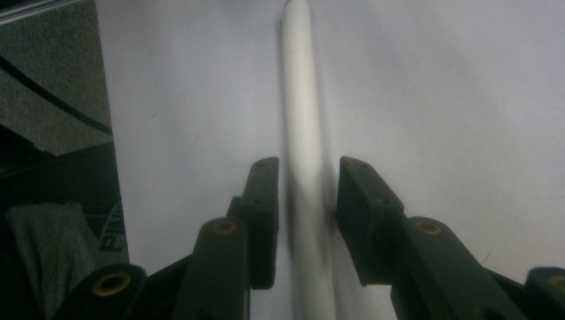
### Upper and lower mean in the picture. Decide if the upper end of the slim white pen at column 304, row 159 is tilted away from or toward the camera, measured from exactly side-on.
Away.

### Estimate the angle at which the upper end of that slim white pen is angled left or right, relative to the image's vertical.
Left by 4 deg.

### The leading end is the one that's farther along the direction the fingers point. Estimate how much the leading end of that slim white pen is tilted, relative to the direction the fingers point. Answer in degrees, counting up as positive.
58

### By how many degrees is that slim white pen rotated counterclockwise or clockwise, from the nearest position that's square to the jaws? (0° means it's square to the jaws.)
Counterclockwise by 3 deg.

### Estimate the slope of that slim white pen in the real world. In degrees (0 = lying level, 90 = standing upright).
1 deg.

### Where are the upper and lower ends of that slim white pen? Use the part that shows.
column 293, row 0 and column 315, row 319

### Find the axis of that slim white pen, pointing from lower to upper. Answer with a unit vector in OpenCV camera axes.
(-0.05, -0.97, 0.26)

